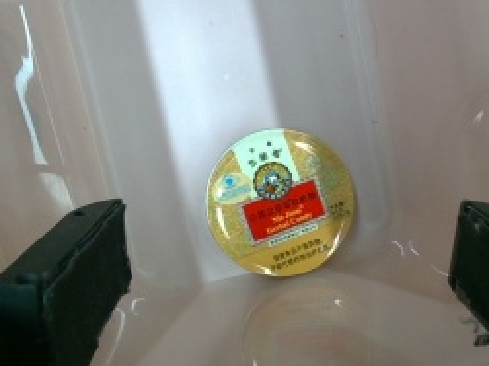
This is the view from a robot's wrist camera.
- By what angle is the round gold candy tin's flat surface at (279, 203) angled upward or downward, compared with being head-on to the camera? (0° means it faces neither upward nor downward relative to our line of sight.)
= Down by 5 deg
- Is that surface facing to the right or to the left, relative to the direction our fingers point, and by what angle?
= Right by 3 deg
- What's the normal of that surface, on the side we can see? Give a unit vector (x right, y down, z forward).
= [0.05, 0.04, -1.00]
